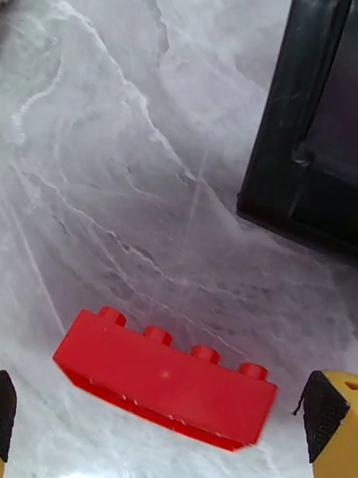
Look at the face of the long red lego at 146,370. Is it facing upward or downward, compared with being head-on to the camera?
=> upward
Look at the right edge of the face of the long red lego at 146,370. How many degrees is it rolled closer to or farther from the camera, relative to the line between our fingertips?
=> 1 degree closer to the camera
